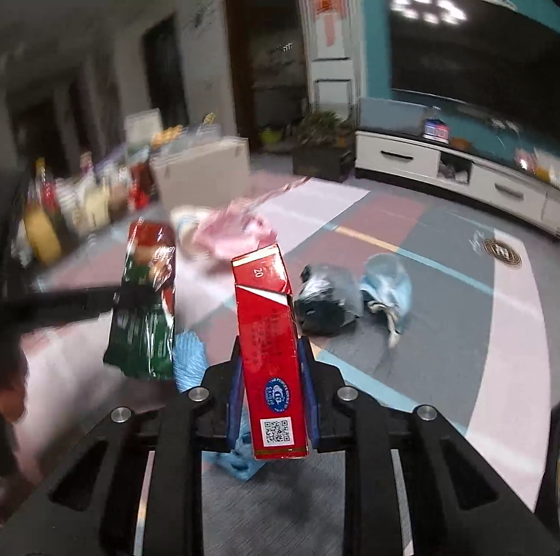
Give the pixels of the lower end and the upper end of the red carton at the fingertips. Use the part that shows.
(282, 459) and (257, 246)
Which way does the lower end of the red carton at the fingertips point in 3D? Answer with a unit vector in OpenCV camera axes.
x=0.12, y=0.95, z=-0.29
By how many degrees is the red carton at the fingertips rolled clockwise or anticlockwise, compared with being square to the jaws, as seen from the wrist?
8° anticlockwise
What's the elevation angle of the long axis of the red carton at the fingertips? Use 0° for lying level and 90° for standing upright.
35°
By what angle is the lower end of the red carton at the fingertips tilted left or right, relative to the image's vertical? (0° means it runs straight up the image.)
7° right
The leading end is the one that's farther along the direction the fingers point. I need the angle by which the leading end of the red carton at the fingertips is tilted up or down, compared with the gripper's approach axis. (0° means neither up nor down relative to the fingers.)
58° up
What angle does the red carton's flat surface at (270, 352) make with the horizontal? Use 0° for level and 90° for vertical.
35°
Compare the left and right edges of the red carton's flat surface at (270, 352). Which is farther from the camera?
Left
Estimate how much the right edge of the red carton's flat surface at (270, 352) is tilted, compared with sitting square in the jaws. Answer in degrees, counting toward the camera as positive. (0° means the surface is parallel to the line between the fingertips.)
8
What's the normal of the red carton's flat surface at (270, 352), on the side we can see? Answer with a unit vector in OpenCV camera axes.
x=-0.11, y=-0.28, z=-0.95
